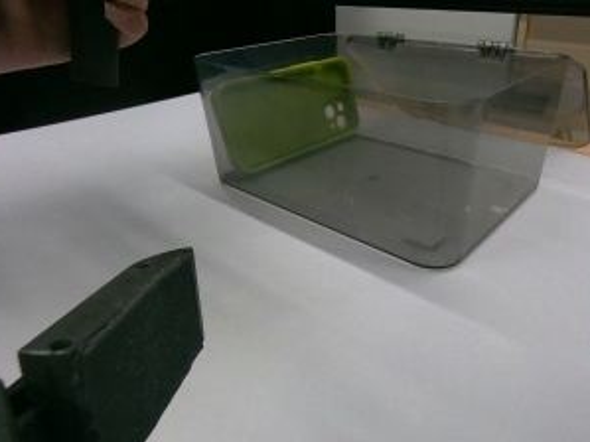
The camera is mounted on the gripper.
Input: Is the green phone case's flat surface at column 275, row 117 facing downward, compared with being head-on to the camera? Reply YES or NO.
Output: YES
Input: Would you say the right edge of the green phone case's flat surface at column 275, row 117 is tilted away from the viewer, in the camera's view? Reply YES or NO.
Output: NO
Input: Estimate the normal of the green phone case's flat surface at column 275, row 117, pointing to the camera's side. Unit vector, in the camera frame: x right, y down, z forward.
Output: x=-0.72, y=0.41, z=-0.56
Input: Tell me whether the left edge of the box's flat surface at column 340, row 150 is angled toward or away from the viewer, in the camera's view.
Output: Away
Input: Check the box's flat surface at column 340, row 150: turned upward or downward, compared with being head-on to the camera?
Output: Down
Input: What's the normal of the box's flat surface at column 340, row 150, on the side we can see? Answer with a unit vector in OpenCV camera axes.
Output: x=-0.72, y=0.41, z=-0.56
